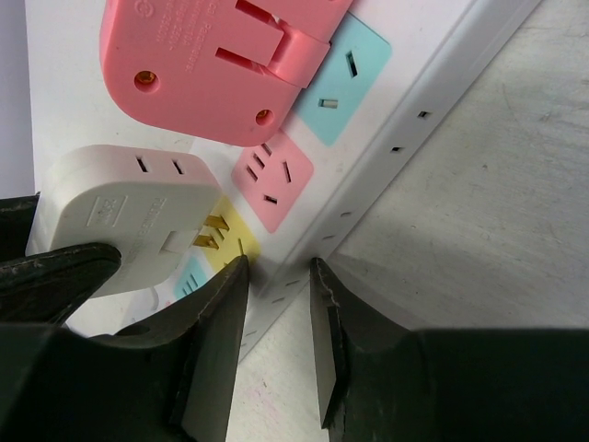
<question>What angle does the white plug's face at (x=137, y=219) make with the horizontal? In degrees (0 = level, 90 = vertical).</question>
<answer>87°</answer>
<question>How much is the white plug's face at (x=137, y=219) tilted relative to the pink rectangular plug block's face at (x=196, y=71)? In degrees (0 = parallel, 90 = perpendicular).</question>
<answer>7°</answer>
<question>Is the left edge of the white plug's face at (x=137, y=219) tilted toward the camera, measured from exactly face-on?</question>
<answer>yes</answer>
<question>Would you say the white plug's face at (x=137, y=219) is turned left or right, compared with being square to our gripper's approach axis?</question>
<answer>right</answer>
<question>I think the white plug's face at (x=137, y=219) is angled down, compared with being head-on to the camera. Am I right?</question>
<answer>yes</answer>
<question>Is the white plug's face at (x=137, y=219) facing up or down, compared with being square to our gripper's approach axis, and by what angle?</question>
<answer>8° down</answer>
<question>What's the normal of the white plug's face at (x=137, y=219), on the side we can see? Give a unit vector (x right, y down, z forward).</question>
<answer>(0.50, 0.74, -0.45)</answer>
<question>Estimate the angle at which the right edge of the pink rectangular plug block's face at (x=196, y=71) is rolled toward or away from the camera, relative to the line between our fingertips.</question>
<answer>25° away from the camera</answer>
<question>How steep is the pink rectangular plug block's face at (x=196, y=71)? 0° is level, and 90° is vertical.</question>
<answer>80°</answer>
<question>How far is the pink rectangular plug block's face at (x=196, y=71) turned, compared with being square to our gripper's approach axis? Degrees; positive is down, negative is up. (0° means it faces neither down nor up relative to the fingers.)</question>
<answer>3</answer>
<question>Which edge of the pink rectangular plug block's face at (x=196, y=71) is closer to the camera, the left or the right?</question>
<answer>the left edge</answer>
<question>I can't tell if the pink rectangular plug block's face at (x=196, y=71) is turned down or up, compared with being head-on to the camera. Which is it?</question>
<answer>down</answer>
